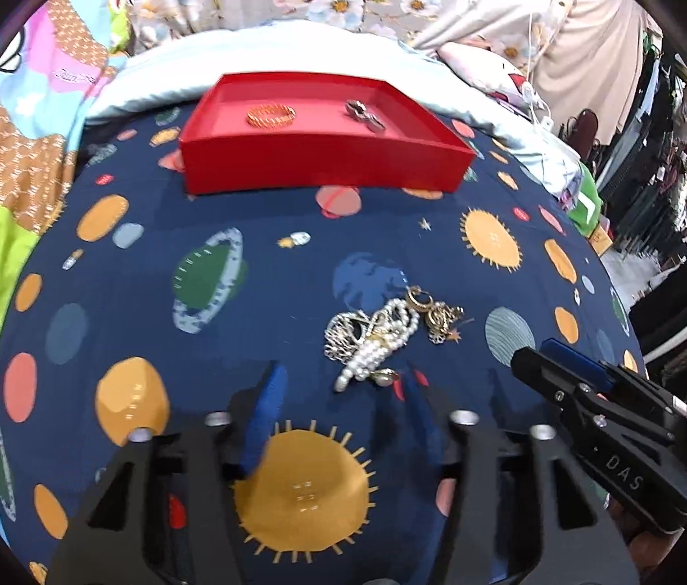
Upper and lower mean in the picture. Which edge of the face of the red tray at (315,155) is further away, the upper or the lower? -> the lower edge
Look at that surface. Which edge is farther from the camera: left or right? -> the right edge
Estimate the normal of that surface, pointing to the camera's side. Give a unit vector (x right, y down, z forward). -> x=0.22, y=0.85, z=-0.48
